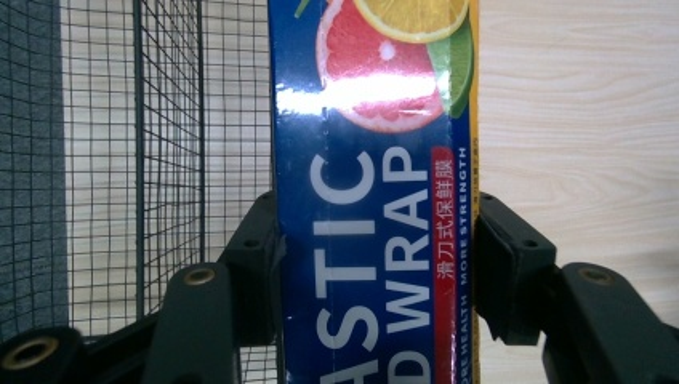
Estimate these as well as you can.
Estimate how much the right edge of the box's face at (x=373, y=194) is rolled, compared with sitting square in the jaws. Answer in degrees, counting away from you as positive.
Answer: -1
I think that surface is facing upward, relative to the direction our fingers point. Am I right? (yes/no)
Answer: Yes
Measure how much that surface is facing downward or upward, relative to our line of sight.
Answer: 2 deg downward
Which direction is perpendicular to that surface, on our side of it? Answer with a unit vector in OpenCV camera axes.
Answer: x=-0.02, y=0.03, z=-1.00
